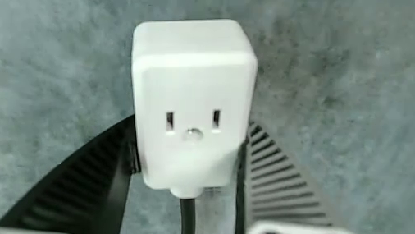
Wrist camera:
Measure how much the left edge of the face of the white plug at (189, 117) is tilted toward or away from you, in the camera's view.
7 degrees toward.

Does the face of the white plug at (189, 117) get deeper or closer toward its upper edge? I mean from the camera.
Closer.

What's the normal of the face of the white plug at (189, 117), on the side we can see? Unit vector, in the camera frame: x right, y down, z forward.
[0.12, 0.67, -0.73]

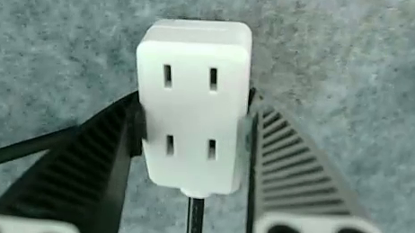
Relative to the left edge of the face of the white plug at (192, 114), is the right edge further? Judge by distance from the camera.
No.

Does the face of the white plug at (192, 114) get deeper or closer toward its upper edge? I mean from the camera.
Closer.

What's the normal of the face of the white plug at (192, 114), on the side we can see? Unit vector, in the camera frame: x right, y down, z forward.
[-0.13, 0.62, -0.77]

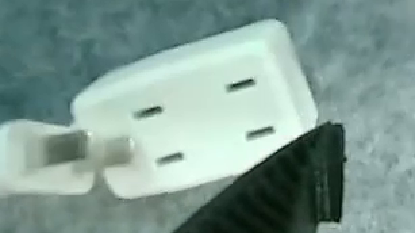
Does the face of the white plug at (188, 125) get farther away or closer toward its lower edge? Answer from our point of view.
Farther away.

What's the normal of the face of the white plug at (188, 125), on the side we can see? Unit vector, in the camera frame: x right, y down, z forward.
[-0.28, 0.37, -0.88]

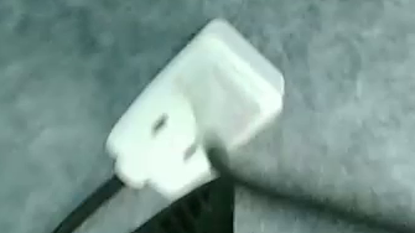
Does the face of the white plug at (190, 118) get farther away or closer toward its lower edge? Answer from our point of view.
Farther away.

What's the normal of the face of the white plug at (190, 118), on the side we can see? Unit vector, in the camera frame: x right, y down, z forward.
[-0.17, 0.42, -0.89]

